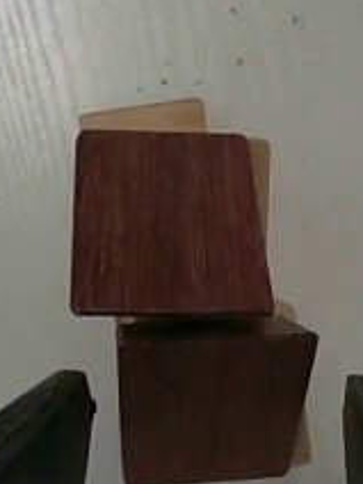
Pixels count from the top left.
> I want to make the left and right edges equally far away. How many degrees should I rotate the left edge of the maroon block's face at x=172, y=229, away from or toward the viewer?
Turn it 6 degrees away from the viewer
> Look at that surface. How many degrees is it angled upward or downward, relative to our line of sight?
27 degrees upward
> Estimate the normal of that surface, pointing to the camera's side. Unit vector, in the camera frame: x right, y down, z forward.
[0.10, -0.44, -0.89]
